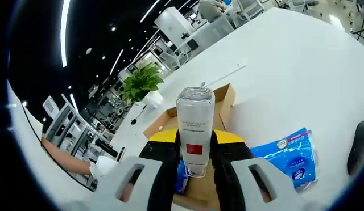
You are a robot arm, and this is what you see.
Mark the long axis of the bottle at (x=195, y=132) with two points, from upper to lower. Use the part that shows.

(x=194, y=87) and (x=195, y=176)

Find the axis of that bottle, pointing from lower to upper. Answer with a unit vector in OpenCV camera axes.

(-0.05, -0.90, -0.43)

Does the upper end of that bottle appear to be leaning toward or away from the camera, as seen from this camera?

toward the camera

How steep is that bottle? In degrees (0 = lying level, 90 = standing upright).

49°

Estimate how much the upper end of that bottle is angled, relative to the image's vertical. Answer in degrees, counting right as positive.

0

